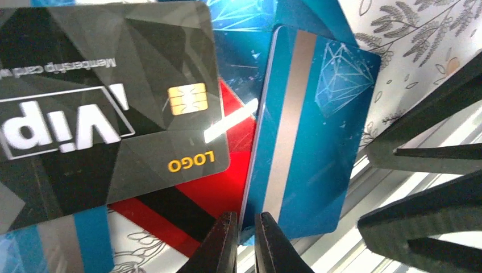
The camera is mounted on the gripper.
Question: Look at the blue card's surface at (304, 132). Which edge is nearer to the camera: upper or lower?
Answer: Upper.

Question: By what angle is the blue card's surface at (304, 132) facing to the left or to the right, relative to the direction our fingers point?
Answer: 25 degrees right.

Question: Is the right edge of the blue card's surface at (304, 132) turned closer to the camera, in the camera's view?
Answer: No.

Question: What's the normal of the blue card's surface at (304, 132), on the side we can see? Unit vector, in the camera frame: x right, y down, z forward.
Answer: [0.39, 0.25, -0.89]

